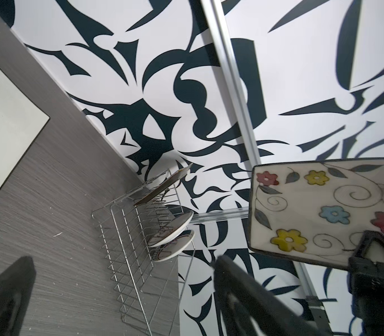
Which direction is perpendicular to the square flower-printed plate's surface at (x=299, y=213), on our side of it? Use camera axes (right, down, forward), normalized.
x=-0.29, y=-0.71, z=-0.64
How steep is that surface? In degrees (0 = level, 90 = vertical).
87 degrees
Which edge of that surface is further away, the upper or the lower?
the upper edge
